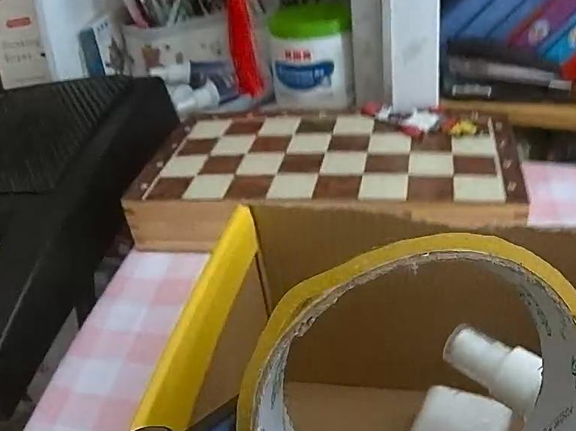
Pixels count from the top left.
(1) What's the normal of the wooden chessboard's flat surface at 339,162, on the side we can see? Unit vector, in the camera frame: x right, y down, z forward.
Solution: x=-0.14, y=-0.81, z=-0.57
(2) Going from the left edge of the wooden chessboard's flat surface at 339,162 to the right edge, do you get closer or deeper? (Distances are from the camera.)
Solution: closer
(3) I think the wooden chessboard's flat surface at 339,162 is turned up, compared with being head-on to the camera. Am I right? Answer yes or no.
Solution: yes
